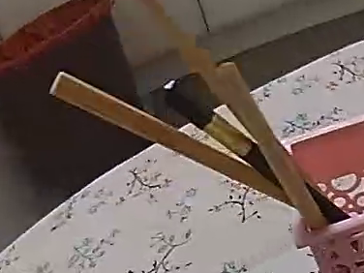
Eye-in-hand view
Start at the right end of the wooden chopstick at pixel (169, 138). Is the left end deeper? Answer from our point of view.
No
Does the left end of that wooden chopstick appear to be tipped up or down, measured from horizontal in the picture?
Up
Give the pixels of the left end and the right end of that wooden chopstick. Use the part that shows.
(54, 82) and (287, 195)
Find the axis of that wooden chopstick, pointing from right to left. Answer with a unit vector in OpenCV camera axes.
[-0.83, -0.41, -0.38]
